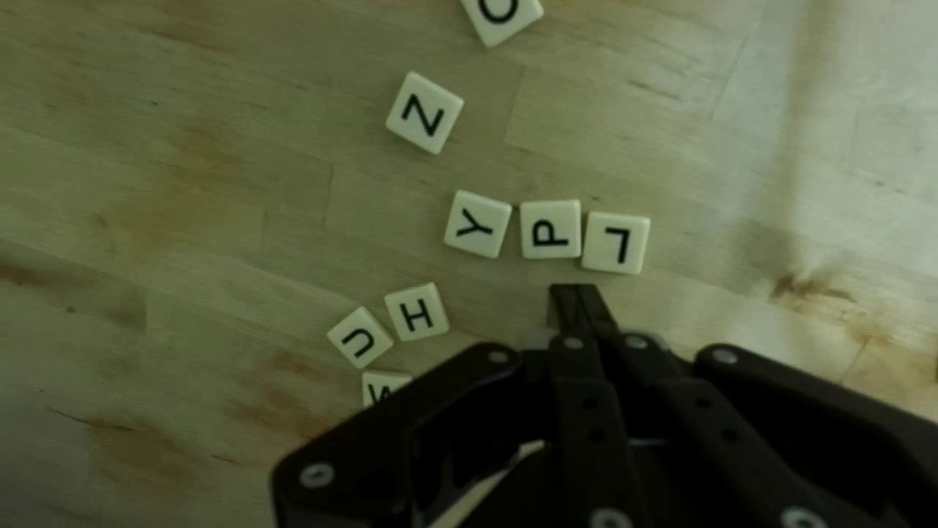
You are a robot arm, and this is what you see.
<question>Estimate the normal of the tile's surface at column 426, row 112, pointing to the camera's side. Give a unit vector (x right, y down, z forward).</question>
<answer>[-0.14, 0.33, -0.93]</answer>
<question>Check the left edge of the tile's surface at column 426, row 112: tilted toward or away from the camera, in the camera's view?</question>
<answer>Away from the camera.</answer>
